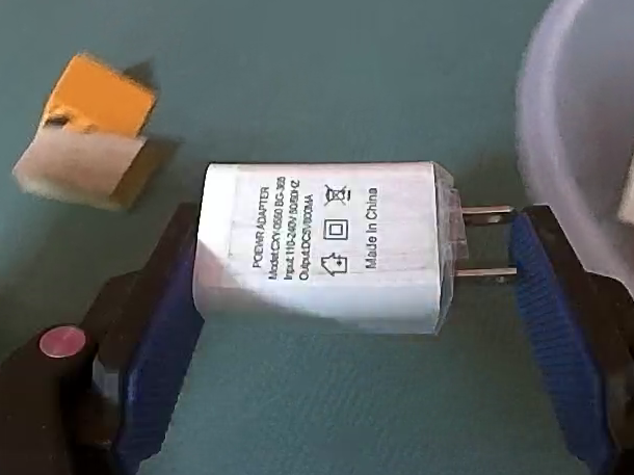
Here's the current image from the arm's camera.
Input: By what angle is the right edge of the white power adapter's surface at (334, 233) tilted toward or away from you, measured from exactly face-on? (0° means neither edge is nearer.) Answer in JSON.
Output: {"direction": "toward", "degrees": 6}
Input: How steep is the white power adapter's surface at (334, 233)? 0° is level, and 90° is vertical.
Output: 16 deg.
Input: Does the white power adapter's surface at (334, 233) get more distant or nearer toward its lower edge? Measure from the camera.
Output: Nearer.
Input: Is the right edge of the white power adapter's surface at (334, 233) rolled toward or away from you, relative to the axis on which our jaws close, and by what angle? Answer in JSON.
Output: {"direction": "toward", "degrees": 4}
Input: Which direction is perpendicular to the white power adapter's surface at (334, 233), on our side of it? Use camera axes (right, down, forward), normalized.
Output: [-0.12, -0.34, -0.93]
